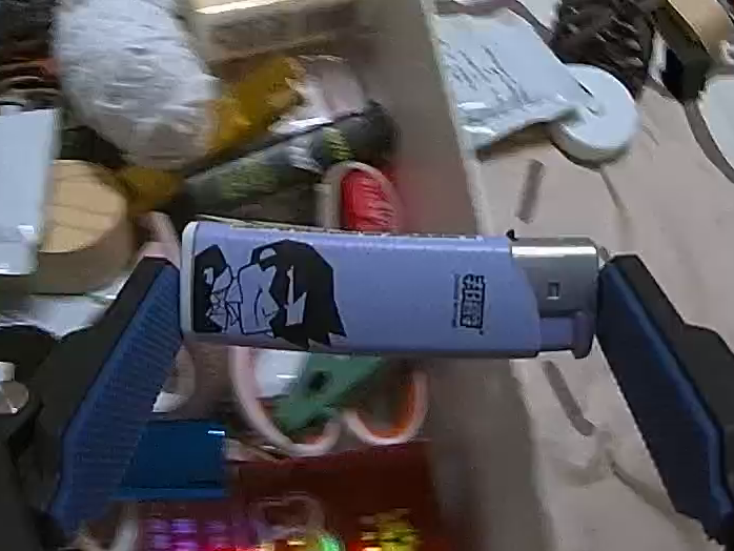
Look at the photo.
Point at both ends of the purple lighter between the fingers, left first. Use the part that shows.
column 176, row 282 and column 600, row 300
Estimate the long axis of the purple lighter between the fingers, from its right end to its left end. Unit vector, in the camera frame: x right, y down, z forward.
(-1.00, -0.05, 0.03)
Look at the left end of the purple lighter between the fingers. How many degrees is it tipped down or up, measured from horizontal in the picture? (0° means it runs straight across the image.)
Up by 2 degrees.
